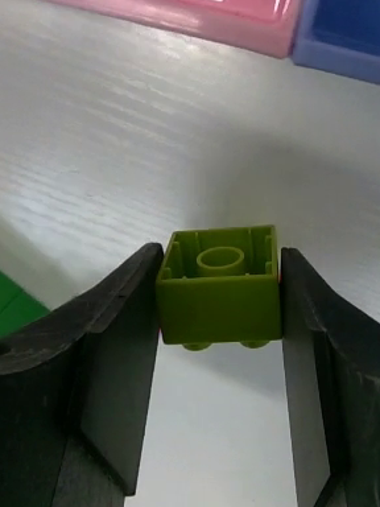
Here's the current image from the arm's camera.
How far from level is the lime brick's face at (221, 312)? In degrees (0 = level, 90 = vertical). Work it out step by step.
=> Normal (right, down, forward): [-0.05, 0.41, -0.91]
Up: [-0.17, 0.42, -0.89]
Result: 7°.
